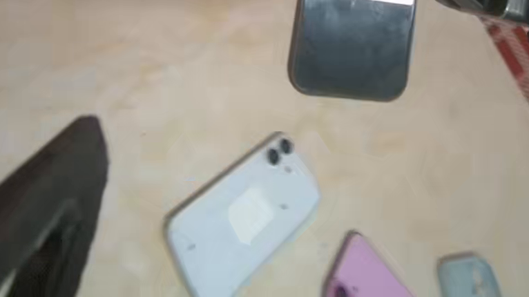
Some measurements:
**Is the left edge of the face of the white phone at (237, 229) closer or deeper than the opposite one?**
closer

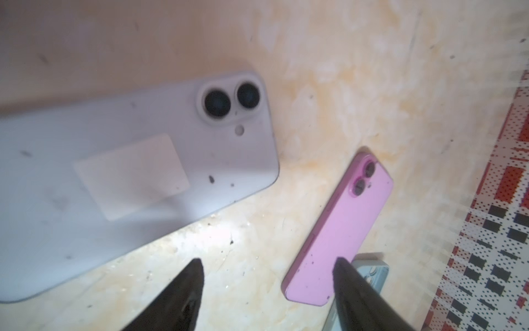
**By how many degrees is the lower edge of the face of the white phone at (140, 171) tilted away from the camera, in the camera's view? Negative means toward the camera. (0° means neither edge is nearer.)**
15

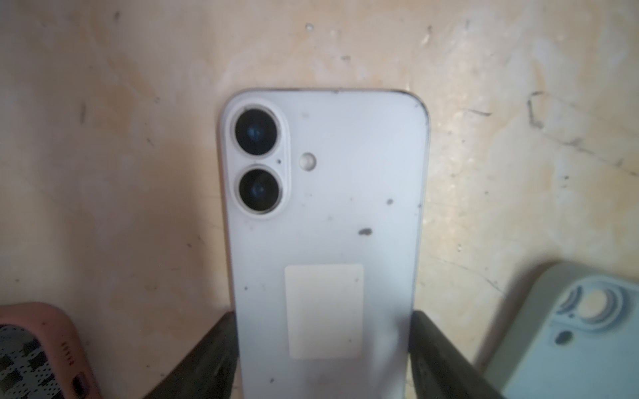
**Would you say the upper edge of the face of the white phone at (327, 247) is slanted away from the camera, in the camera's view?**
no

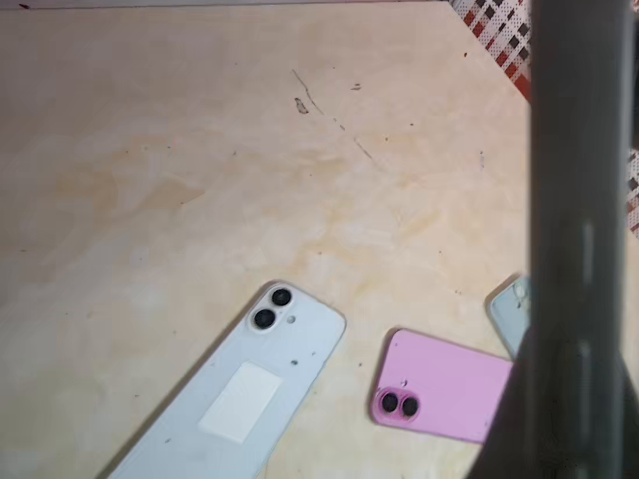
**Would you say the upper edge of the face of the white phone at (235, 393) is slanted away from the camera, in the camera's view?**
yes

